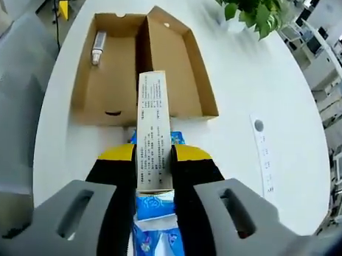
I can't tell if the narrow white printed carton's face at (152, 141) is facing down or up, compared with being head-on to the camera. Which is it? Up.
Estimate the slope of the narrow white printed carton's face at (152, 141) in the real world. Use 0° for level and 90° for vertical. 14°.
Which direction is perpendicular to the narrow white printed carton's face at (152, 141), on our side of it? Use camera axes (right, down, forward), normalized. [0.05, -0.39, -0.92]
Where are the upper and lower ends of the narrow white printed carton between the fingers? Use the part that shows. (152, 71) and (154, 193)
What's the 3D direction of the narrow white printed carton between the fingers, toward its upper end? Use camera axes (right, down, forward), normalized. [-0.08, -0.92, 0.39]
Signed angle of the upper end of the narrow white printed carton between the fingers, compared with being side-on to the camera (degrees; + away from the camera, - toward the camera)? 25
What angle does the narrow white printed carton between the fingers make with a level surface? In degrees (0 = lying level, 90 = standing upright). 7°.
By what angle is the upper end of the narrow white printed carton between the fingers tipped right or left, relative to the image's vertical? 1° left.
